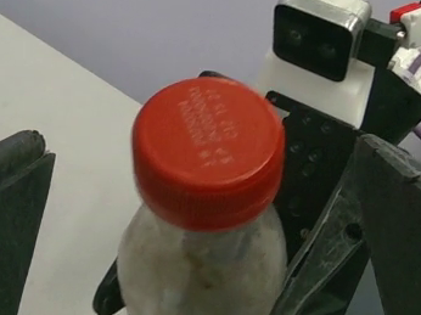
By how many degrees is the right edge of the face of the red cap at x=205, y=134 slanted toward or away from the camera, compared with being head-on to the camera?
Away by 1°

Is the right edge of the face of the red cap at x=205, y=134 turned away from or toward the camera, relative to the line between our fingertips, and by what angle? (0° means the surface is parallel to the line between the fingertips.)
Away by 2°

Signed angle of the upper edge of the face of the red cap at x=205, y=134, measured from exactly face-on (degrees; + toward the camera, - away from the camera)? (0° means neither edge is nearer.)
-39

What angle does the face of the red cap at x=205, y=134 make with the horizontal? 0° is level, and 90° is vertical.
35°

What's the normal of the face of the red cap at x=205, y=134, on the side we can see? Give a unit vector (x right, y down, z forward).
(0.02, -0.59, -0.80)

